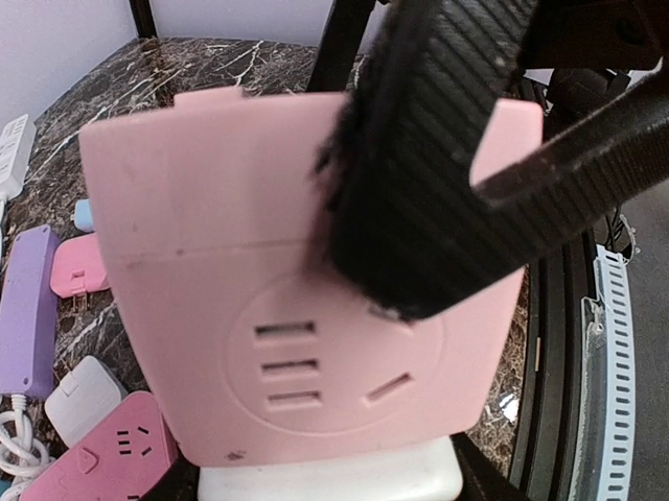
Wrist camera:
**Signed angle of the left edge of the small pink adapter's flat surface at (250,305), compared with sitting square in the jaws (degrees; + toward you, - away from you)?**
7

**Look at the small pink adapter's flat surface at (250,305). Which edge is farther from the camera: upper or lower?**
Lower

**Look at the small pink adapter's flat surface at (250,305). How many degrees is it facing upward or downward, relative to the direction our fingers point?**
Down by 1°

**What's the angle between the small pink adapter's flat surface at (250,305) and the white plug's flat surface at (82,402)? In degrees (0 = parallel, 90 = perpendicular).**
59°

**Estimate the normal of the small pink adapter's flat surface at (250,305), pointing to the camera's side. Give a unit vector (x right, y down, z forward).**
[0.15, 0.41, -0.90]

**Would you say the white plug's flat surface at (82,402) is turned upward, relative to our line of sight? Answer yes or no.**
Yes

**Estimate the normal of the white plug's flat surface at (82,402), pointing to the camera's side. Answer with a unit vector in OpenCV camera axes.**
[0.03, -0.56, -0.83]

